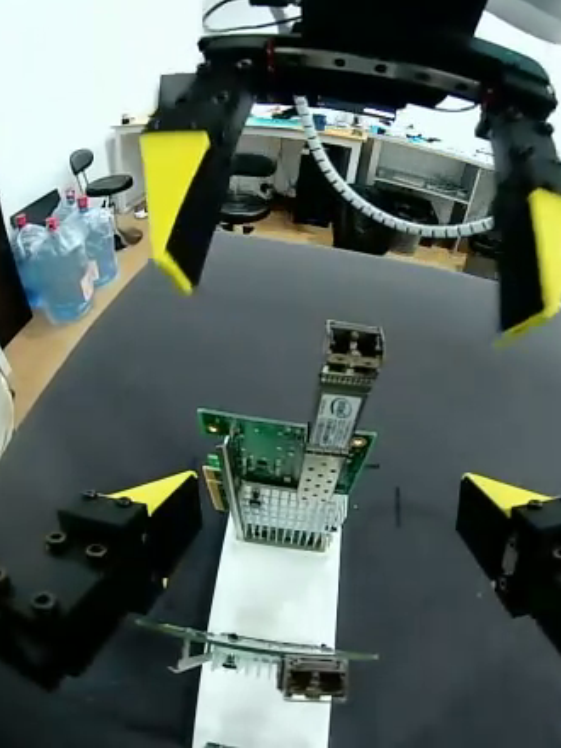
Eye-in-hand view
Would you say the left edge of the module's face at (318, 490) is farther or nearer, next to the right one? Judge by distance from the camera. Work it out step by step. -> Normal (right, down, forward): [-0.15, 0.70, -0.70]
Result: farther
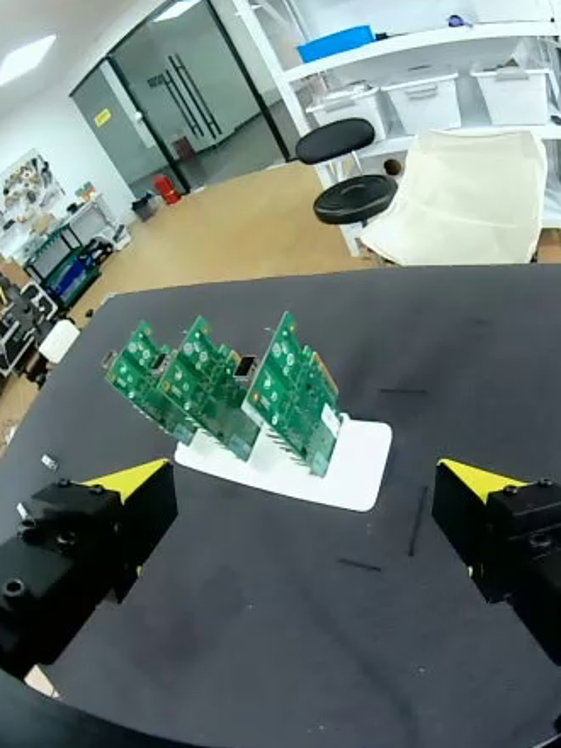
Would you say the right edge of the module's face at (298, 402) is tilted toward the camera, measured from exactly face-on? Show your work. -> Normal (right, down, forward): [0.82, 0.08, -0.56]
Result: no
